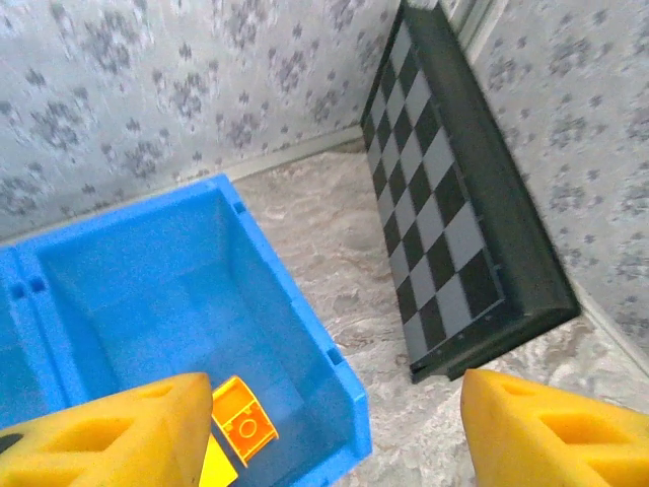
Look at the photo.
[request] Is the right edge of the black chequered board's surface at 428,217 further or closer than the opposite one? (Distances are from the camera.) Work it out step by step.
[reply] Normal (right, down, forward): x=-0.98, y=-0.01, z=-0.21
Result: closer
